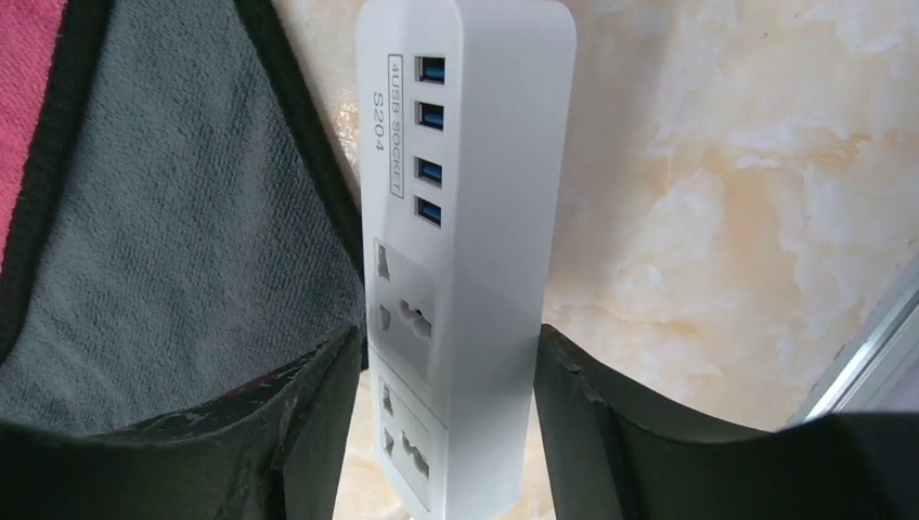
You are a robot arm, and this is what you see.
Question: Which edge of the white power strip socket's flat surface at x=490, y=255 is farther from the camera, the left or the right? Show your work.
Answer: Normal (right, down, forward): (0.35, 0.37, -0.86)
Result: right

